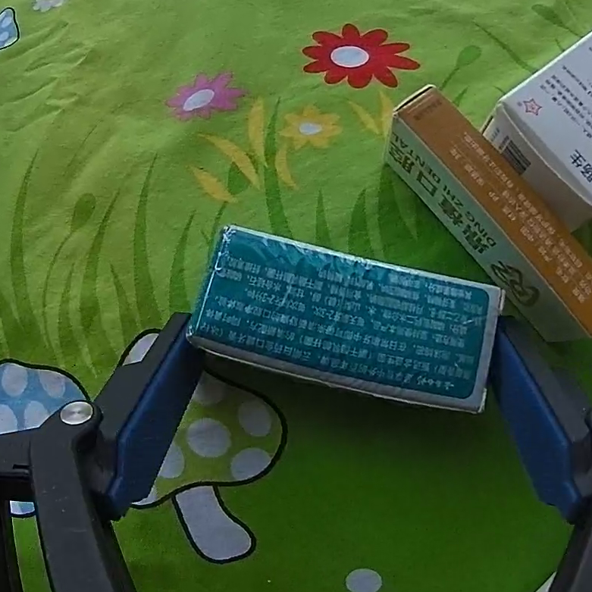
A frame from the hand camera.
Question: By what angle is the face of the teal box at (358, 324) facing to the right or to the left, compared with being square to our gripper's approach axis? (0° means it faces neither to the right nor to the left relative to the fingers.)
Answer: Right by 3°.

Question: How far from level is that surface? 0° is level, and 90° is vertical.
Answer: 3°.

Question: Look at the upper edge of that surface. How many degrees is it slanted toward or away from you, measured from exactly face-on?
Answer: Away by 6°.

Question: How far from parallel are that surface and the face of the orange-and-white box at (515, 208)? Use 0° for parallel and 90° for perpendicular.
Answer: 1°.

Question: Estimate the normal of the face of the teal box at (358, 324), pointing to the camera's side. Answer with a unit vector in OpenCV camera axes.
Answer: [-0.03, -0.17, -0.99]

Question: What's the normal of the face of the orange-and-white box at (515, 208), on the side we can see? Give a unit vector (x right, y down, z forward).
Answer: [-0.05, -0.17, -0.98]

